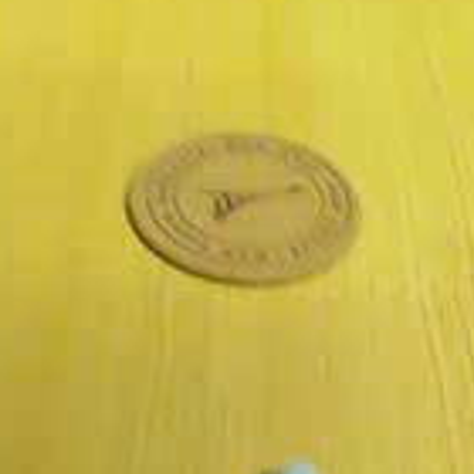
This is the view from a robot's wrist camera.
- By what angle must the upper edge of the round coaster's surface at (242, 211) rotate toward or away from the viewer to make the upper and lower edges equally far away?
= Turn it 47 degrees toward the viewer.
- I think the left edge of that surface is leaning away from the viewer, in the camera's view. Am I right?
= Nope.
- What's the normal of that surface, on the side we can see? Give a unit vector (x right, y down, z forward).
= [0.12, -0.71, -0.70]
